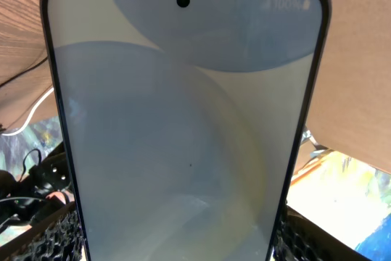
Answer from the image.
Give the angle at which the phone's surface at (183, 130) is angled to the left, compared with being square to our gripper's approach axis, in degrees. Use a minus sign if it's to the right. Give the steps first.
Normal (right, down, forward): [0.02, 0.37, -0.93]
Fingers: [-0.04, -0.44, 0.90]
Result: 2
